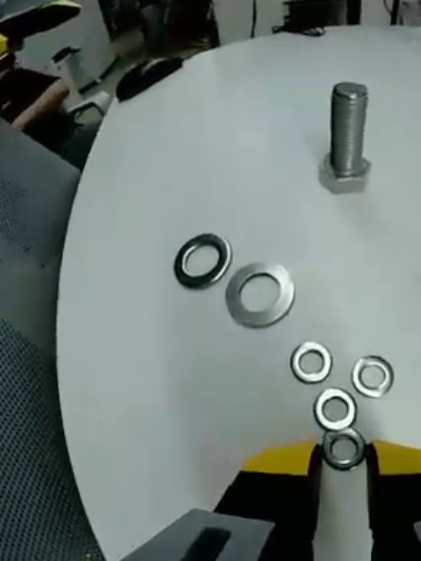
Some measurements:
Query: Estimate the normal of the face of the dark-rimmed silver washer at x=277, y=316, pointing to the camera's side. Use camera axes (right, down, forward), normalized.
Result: x=-0.38, y=-0.48, z=-0.79
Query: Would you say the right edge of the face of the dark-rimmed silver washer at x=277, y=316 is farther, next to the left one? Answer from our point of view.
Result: No.
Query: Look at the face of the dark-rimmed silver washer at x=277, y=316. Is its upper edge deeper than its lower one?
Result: Yes.
